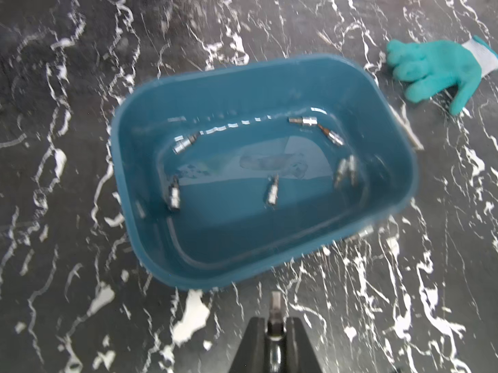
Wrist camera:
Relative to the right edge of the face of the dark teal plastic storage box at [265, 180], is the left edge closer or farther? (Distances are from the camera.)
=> Closer
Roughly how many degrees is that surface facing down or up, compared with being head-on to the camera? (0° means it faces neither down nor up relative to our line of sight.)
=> Up by 23 degrees
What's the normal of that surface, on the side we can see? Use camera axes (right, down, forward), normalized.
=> [0.08, -0.37, -0.93]
